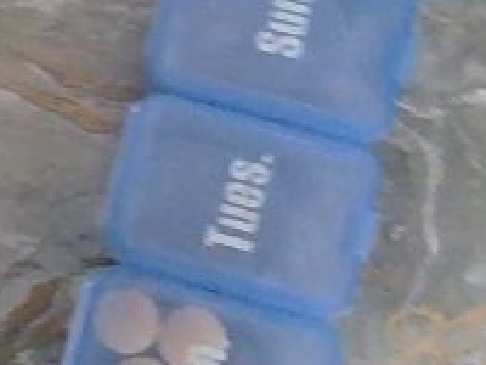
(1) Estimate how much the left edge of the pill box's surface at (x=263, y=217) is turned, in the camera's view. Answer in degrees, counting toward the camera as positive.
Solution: 12
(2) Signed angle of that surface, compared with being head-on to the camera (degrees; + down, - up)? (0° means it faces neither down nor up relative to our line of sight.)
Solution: -5
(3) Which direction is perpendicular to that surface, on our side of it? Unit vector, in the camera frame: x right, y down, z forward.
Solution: [0.19, -0.12, -0.97]
